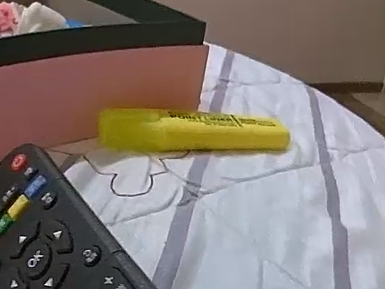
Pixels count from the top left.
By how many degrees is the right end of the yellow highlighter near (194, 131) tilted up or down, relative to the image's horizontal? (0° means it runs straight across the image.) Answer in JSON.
{"direction": "down", "degrees": 2}

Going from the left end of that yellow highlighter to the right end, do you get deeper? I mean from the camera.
yes

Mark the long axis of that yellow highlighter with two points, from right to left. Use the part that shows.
(289, 137) and (99, 131)

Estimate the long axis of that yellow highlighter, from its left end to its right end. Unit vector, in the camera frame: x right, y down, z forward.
(0.94, 0.01, 0.35)

